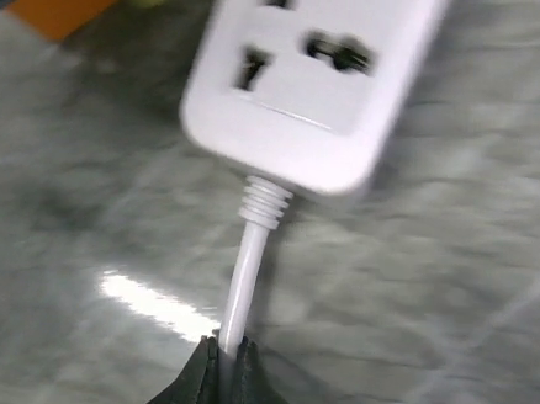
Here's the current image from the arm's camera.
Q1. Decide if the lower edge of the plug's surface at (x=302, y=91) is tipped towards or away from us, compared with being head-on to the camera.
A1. Towards us.

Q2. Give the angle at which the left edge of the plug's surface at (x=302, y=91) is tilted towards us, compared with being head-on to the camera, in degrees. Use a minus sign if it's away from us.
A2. -8

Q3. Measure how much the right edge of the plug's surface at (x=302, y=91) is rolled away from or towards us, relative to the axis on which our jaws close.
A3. 13° towards us.

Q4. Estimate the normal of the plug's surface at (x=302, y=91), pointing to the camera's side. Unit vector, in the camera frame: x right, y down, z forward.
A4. x=-0.19, y=-0.11, z=-0.98

